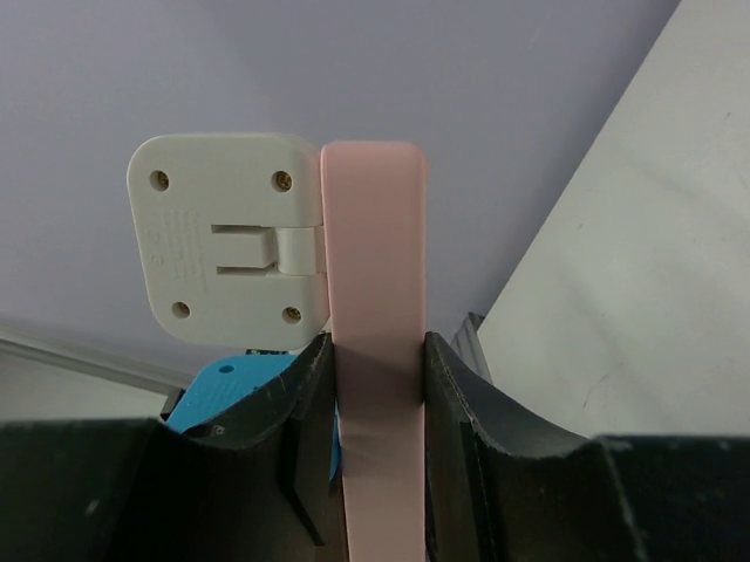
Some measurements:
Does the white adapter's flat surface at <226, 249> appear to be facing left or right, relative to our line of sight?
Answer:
left
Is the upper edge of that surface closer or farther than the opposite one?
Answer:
closer
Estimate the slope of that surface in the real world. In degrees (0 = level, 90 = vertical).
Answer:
77°
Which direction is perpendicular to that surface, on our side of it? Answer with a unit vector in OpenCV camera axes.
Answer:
(-0.17, 0.31, -0.93)
